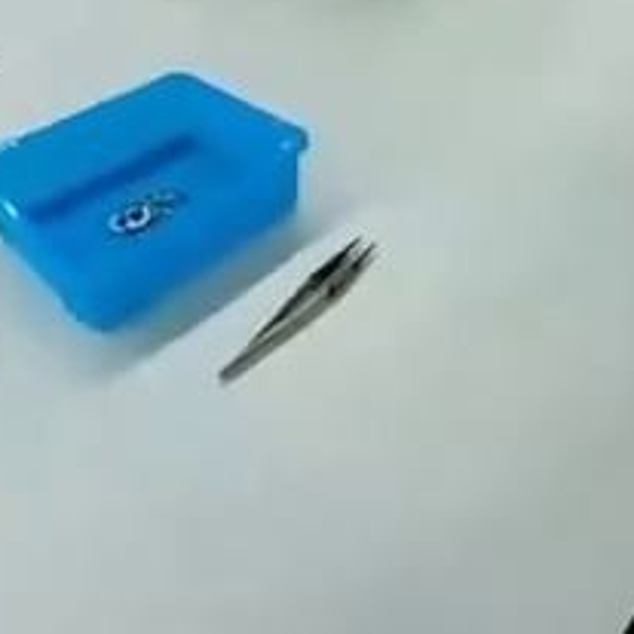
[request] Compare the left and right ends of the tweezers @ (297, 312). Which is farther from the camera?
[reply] right
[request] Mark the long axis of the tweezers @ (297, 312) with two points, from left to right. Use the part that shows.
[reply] (221, 380) and (371, 240)
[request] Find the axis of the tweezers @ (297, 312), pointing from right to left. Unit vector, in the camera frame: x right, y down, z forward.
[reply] x=-0.59, y=0.62, z=-0.52
